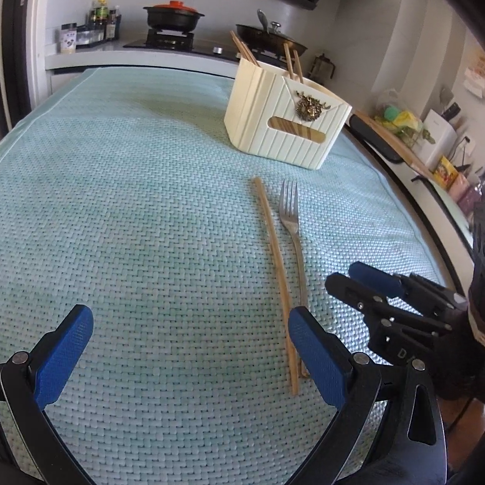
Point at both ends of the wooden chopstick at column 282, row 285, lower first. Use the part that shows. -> column 294, row 395 and column 257, row 176
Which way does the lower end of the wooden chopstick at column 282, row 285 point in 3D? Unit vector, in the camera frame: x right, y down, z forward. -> [0.09, 0.79, -0.61]
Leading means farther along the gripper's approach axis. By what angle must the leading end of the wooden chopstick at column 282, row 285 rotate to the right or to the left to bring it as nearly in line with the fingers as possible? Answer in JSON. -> {"turn": "left", "degrees": 3}
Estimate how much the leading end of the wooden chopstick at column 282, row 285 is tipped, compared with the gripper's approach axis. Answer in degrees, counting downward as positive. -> -36
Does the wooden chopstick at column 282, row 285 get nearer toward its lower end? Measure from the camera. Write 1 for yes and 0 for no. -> 1
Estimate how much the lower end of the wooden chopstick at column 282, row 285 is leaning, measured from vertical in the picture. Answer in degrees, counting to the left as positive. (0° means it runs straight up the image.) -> -10
